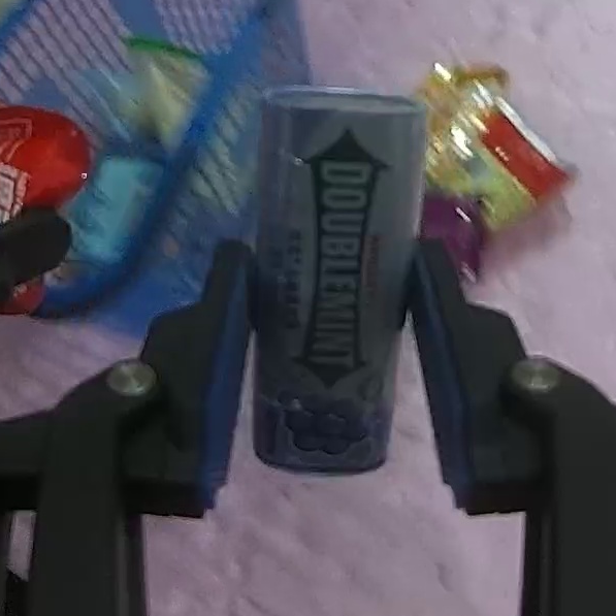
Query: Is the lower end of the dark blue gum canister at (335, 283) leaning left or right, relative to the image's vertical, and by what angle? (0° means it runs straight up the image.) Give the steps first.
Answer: Ends: lower (319, 475); upper (350, 89)
Result: 4 deg left
